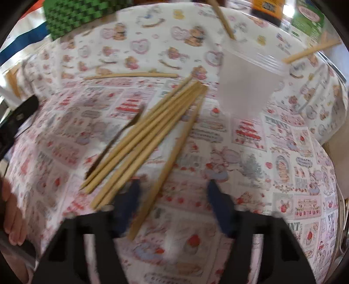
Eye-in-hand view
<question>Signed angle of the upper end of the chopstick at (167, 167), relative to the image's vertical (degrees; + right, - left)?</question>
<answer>28</answer>
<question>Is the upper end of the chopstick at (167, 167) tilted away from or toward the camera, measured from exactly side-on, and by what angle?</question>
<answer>30 degrees away</answer>
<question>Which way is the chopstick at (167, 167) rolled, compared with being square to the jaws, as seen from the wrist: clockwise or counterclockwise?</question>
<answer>clockwise</answer>
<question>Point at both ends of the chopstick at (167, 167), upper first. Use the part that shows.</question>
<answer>(205, 93) and (129, 239)</answer>
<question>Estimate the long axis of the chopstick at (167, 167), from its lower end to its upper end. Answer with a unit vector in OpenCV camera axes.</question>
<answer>(0.42, -0.76, 0.51)</answer>
